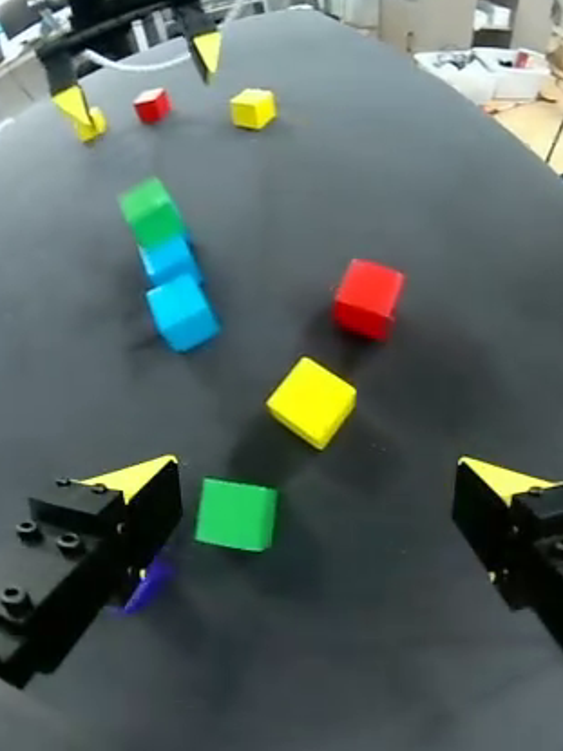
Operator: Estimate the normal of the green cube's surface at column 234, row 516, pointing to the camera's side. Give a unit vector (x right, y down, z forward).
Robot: [-0.13, -0.38, -0.92]
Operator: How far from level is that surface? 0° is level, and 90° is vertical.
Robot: 1°.
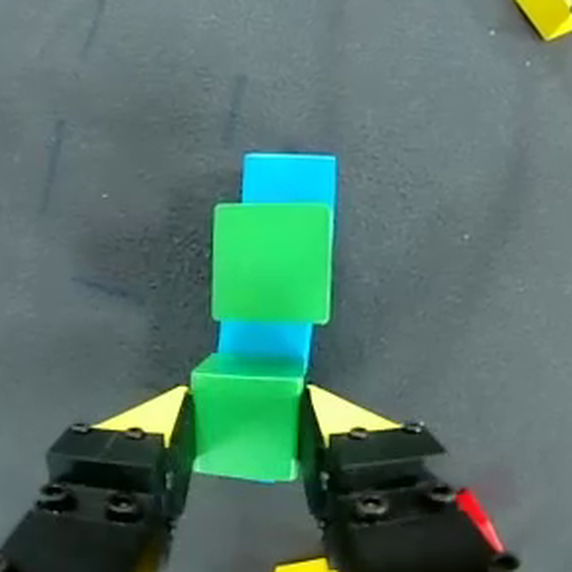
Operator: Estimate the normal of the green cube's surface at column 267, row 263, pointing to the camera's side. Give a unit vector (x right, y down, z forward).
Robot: [-0.12, 0.11, -0.99]
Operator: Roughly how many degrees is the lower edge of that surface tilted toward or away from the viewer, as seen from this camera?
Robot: Away by 3°.
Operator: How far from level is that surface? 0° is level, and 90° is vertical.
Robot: 5°.
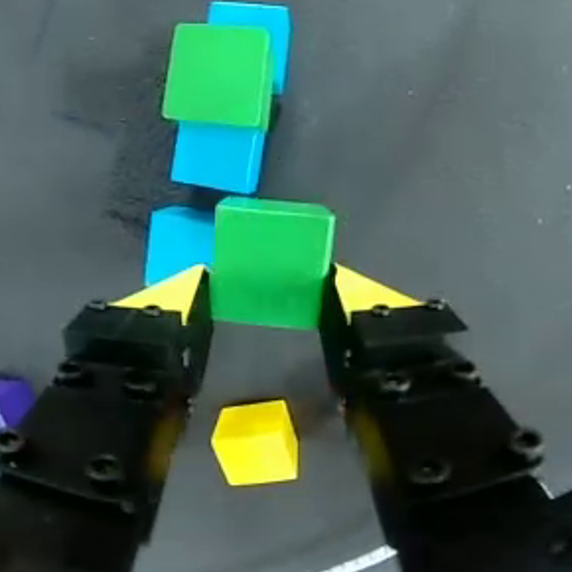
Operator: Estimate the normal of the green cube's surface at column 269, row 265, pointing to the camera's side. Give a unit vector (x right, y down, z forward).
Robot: [-0.06, 0.34, -0.94]
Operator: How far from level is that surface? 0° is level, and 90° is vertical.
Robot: 4°.
